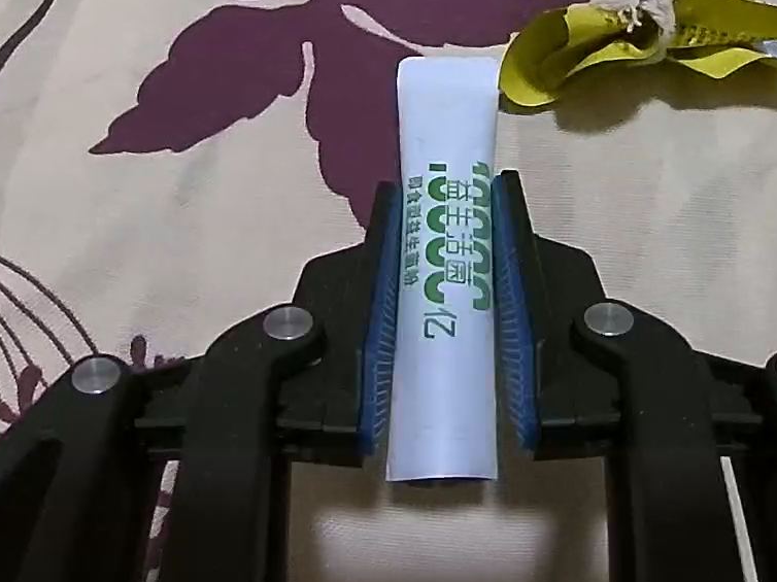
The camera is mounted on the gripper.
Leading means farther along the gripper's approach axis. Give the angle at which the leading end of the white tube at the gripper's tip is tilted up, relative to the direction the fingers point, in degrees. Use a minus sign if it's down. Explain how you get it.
Ends: upper <450, 56>; lower <443, 483>
Axis, lower to upper (right, down, forward): (0.06, -0.93, 0.36)
Fingers: (0.07, -0.61, 0.79)
Result: 31
